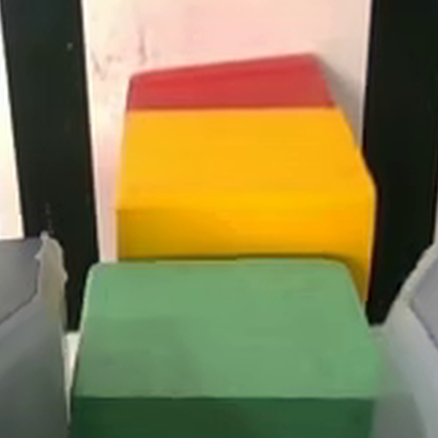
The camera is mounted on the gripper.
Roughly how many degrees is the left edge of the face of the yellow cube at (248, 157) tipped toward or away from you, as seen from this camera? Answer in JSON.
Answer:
{"direction": "toward", "degrees": 4}
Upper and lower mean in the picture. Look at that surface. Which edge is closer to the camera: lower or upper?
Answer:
the lower edge
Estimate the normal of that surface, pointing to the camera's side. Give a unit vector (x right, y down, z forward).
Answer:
(0.02, -0.91, -0.41)
